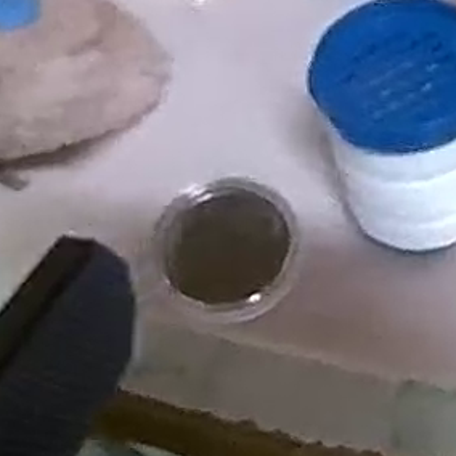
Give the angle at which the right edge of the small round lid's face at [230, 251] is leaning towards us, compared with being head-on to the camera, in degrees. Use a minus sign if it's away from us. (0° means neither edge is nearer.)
18

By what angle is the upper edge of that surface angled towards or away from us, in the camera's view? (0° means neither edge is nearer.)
32 degrees away from us

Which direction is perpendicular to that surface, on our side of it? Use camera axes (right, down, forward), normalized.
(-0.26, -0.53, -0.80)

